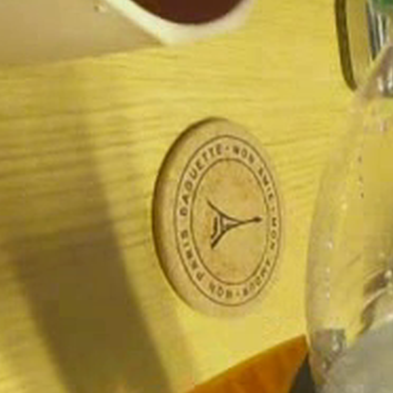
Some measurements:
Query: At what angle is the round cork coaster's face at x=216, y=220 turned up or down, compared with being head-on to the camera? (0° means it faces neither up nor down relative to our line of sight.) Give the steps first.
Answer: Normal (right, down, forward): [0.76, -0.03, -0.65]
Result: Up by 1°
